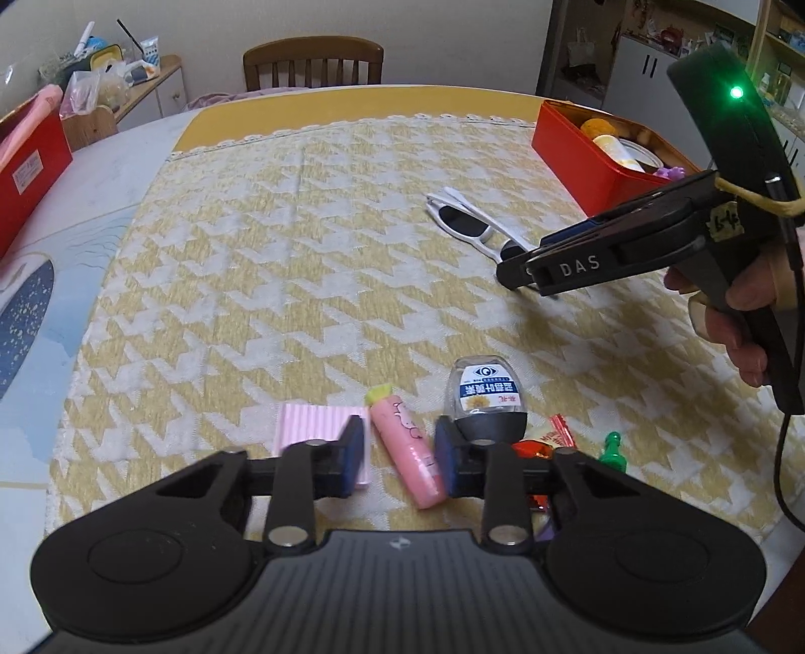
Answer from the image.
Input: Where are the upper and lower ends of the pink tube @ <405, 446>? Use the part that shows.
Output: <376, 387> and <434, 505>
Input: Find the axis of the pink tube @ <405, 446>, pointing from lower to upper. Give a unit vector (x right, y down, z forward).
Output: x=-0.42, y=-0.73, z=0.55
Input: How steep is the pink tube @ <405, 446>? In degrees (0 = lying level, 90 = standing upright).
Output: 0°.
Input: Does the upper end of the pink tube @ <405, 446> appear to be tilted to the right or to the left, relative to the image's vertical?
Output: Left.
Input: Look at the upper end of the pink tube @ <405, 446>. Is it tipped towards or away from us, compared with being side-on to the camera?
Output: Away.
